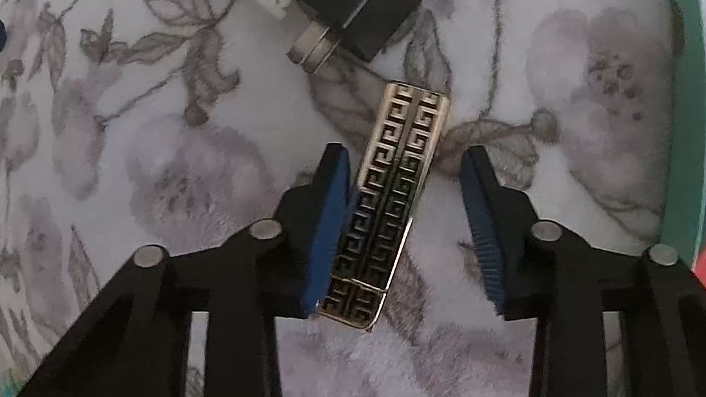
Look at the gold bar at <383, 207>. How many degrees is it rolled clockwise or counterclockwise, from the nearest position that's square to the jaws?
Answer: 17 degrees clockwise.
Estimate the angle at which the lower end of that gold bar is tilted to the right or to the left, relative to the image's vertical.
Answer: 15 degrees to the left.
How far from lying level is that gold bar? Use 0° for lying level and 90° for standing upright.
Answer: 0 degrees.
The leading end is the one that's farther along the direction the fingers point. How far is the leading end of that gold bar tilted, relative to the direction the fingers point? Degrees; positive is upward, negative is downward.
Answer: 57
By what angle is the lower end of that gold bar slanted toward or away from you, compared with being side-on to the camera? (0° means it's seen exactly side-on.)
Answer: 5 degrees away from me.
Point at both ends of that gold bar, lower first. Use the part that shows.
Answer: <349, 326> and <415, 86>
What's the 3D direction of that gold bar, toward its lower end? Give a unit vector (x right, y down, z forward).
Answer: [-0.27, 0.96, 0.08]
